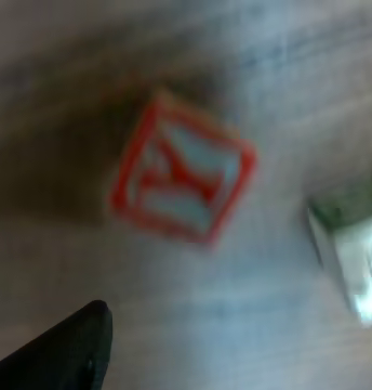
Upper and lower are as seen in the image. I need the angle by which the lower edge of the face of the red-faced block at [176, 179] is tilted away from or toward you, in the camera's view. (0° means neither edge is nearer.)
14° away from me
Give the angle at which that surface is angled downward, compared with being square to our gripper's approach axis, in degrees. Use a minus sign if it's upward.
-10
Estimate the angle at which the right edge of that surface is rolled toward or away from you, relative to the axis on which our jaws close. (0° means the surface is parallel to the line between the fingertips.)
8° away from me
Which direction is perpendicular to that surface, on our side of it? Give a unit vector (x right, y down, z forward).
(-0.01, 0.28, -0.96)
